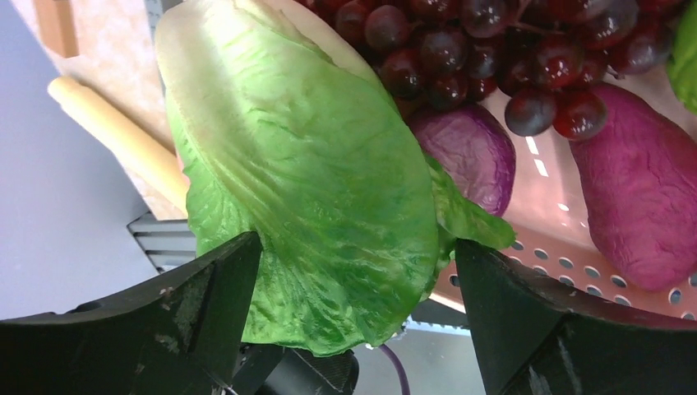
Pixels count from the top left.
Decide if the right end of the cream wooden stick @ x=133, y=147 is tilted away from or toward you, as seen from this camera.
toward
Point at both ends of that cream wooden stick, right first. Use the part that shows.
x=196, y=202 and x=54, y=79
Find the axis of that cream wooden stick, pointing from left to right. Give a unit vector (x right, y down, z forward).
(0.77, 0.63, -0.09)
